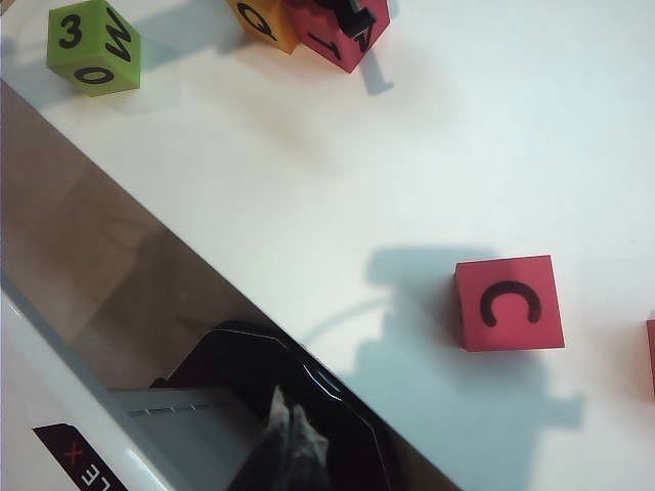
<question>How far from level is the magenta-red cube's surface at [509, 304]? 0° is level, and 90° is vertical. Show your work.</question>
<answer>Normal (right, down, forward): [-0.24, -0.17, -0.96]
Up: [-0.23, -0.17, -0.96]
Result: 0°</answer>
